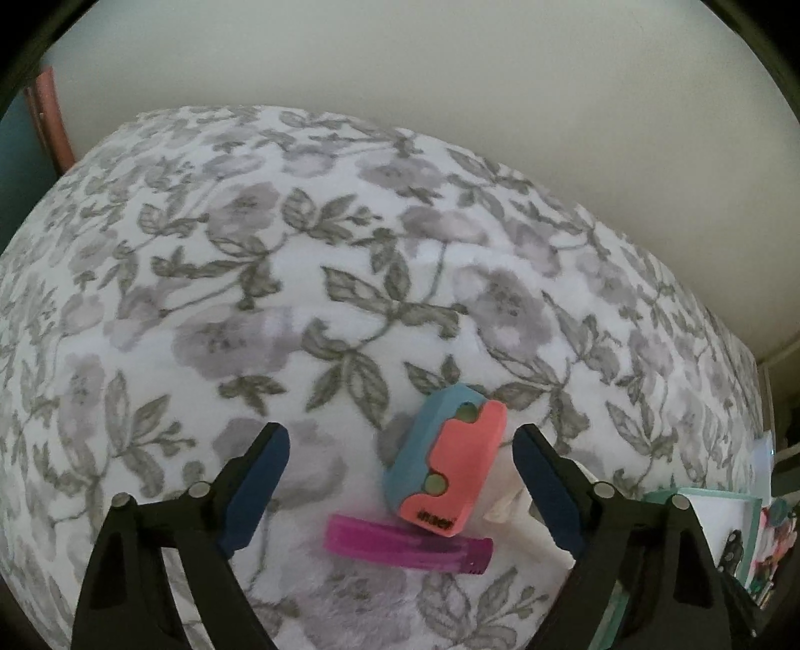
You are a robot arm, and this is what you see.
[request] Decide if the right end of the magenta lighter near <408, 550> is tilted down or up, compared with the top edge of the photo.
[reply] down
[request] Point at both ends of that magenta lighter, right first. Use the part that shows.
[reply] <492, 559> and <325, 531>
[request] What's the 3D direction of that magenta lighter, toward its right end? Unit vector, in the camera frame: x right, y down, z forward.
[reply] (0.96, 0.26, 0.01)
